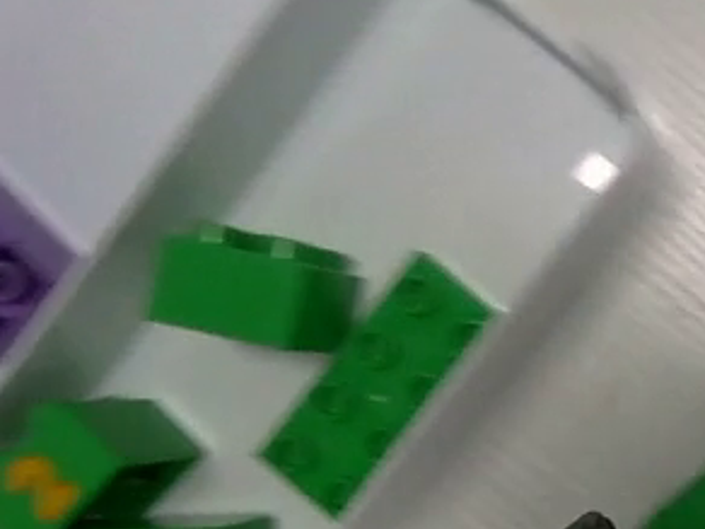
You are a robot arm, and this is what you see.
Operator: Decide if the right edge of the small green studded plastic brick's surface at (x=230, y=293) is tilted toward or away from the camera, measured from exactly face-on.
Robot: Toward
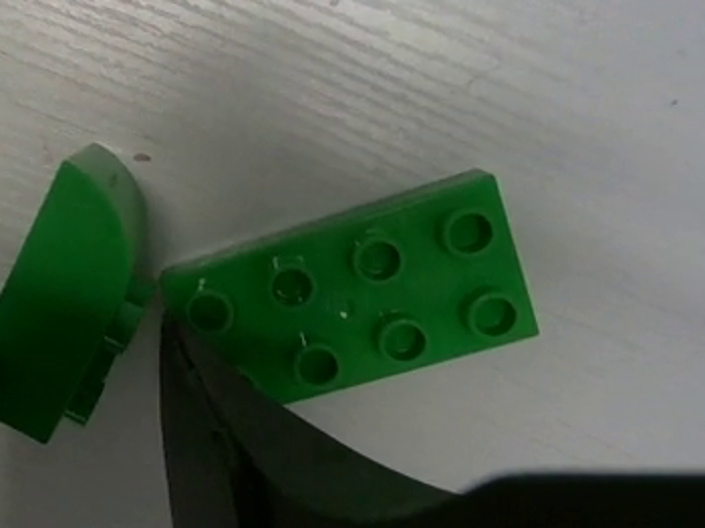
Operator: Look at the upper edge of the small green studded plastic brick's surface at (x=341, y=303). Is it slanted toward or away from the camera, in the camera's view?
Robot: Toward
